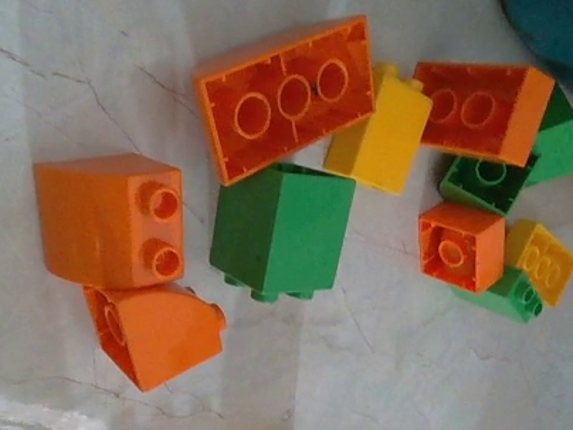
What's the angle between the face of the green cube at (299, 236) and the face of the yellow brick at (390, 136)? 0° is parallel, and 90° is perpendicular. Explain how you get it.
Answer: Normal (right, down, forward): [0.62, 0.23, -0.75]
Other normal: [0.62, 0.24, -0.74]
Result: 1°
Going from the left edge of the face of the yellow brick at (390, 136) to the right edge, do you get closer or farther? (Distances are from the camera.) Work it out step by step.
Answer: Normal (right, down, forward): [0.62, 0.24, -0.74]
Result: Farther
